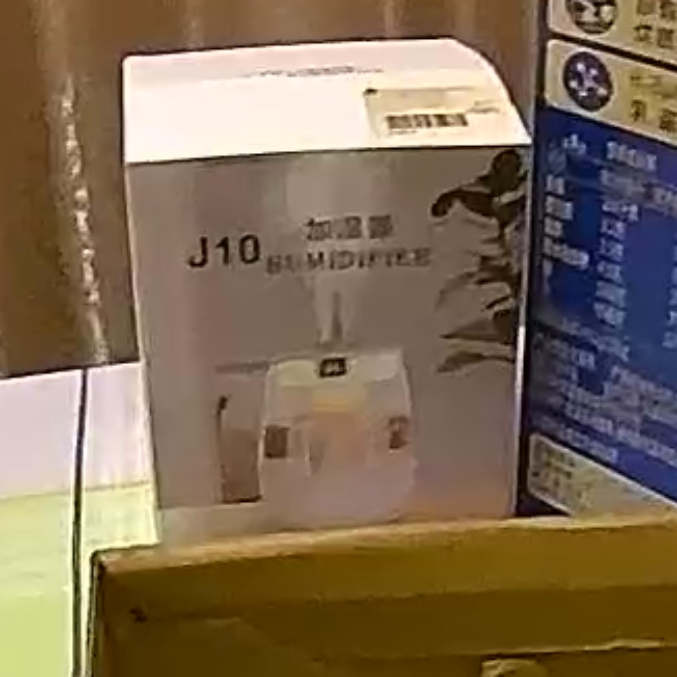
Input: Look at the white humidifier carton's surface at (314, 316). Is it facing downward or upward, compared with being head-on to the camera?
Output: downward
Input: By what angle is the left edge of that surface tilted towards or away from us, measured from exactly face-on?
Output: 7 degrees towards us
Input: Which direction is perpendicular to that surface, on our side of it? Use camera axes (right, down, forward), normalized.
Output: (0.12, 0.44, -0.89)
